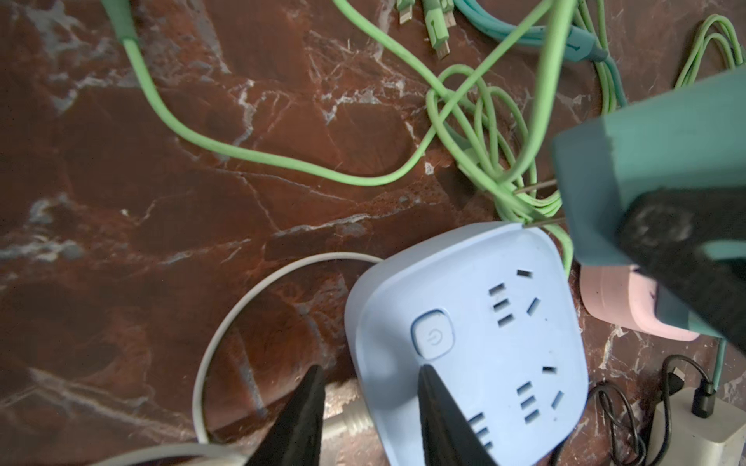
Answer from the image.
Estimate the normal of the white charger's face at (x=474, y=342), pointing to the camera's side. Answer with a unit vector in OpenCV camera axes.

(0.33, -0.01, -0.94)

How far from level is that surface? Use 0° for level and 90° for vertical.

1°

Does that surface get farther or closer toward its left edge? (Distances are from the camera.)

closer

